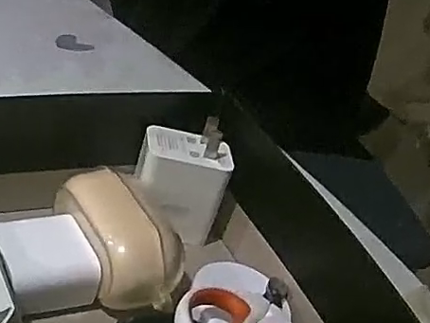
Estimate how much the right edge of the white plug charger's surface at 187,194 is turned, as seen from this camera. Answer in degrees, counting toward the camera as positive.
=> -8
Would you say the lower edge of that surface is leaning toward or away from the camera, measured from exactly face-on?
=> Away from the camera.
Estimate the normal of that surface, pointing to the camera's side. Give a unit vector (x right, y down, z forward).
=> [0.15, 0.53, -0.83]
